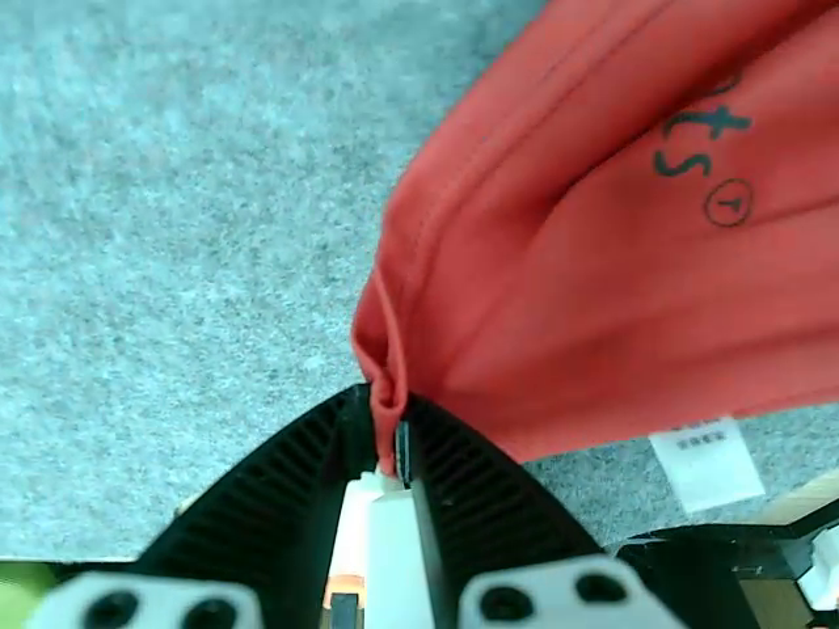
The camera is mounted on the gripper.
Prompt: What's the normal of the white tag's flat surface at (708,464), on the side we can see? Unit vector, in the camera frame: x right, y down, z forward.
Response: [0.10, 0.58, -0.81]

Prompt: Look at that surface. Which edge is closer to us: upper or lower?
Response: Upper.

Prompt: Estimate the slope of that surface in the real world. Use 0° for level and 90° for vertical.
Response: 5°.

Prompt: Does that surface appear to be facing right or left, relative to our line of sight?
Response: Right.

